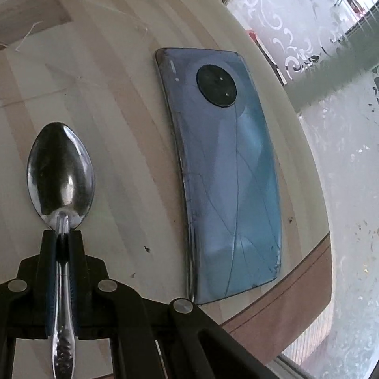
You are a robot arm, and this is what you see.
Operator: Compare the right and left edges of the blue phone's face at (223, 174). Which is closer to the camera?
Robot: the left edge
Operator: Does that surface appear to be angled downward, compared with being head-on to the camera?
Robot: no
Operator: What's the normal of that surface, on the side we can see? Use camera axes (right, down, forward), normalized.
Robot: [0.36, -0.08, -0.93]
